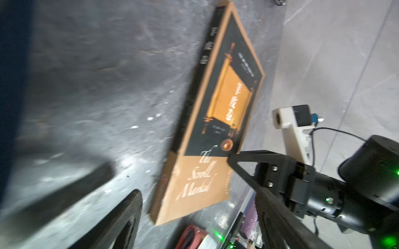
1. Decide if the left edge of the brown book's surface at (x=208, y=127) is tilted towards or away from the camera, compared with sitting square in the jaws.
Towards the camera
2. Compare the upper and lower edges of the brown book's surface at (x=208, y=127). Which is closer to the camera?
The upper edge
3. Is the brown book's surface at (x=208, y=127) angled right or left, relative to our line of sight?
Right
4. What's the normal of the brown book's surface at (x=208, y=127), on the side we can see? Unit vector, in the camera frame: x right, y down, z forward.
[0.76, 0.26, -0.60]
